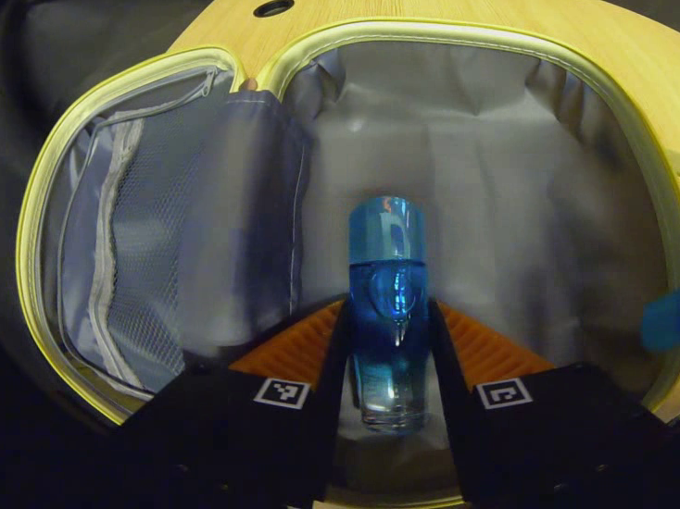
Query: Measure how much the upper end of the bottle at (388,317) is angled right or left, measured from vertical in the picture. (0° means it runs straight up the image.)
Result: left by 1°
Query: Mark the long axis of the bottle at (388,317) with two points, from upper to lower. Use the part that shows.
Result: (386,196) and (391,434)
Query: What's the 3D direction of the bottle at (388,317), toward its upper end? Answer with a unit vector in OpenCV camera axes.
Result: x=0.03, y=-0.99, z=0.12
